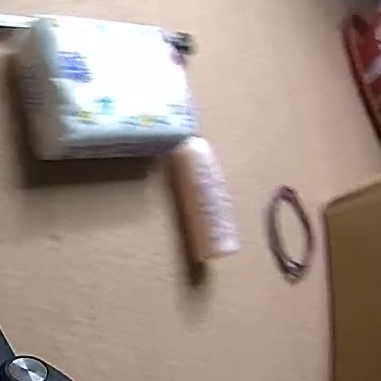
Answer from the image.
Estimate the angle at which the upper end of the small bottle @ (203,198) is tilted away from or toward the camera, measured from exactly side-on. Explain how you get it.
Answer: Ends: upper (187,139); lower (217,259)
Axis, lower to upper (right, down, forward): x=-0.29, y=-0.95, z=0.14
Result: 7 deg away from the camera
